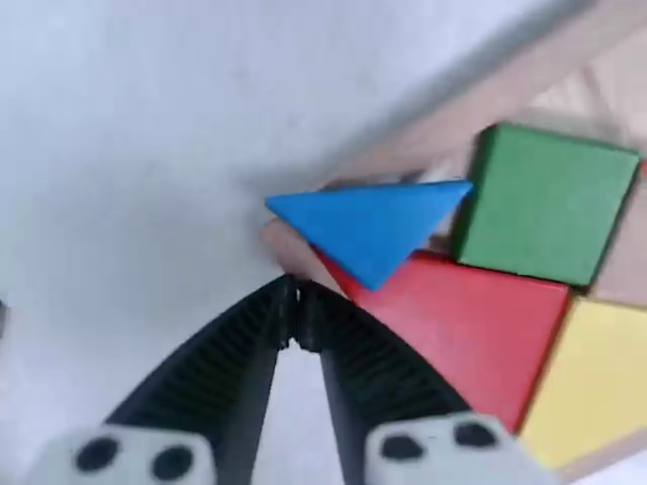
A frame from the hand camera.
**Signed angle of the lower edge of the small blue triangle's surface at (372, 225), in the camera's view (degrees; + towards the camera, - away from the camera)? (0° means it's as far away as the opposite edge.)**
-17

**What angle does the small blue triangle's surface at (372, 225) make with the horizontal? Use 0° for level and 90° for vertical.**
3°.

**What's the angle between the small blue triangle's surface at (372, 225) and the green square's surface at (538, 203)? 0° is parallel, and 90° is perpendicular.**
5°.

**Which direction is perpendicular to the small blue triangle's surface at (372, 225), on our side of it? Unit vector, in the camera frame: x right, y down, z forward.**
[-0.03, 0.33, -0.95]

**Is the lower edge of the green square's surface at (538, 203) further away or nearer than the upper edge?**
Further away.

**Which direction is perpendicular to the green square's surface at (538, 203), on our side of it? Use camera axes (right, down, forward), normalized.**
[-0.05, 0.25, -0.97]

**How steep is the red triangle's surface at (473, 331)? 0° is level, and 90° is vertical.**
2°.

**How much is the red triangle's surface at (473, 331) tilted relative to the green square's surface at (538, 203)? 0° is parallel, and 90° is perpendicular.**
3°.

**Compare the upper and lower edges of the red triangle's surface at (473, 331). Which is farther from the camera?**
The lower edge.

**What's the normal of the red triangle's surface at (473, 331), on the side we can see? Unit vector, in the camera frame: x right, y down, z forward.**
[-0.06, 0.30, -0.95]

